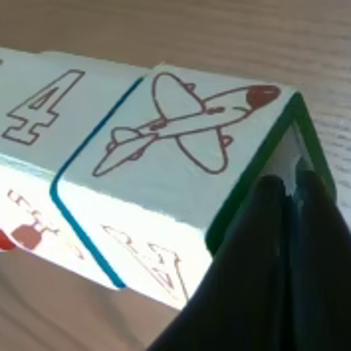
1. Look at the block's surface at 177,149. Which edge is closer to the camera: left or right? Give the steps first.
Normal (right, down, forward): [-0.31, -0.62, -0.72]
Result: right
